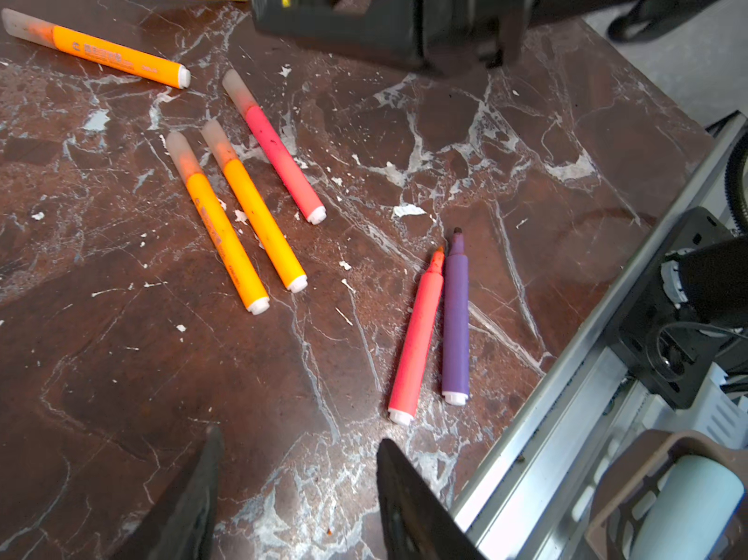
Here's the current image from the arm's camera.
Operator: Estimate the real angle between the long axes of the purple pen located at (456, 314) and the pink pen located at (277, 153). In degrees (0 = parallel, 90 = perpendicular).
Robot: 43°
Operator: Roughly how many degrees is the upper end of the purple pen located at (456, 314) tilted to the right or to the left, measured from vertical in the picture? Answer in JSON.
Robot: {"direction": "none", "degrees": 0}
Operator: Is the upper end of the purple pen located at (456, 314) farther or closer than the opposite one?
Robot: farther
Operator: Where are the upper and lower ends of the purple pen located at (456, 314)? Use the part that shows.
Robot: (456, 227) and (455, 405)
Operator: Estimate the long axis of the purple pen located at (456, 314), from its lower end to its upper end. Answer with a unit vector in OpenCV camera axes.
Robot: x=0.10, y=-0.91, z=0.39
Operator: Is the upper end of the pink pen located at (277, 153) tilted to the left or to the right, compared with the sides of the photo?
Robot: left
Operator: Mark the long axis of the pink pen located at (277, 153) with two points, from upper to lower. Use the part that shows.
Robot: (226, 72) and (320, 222)
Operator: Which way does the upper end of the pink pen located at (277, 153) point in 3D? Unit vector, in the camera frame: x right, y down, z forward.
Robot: x=-0.56, y=-0.83, z=0.06
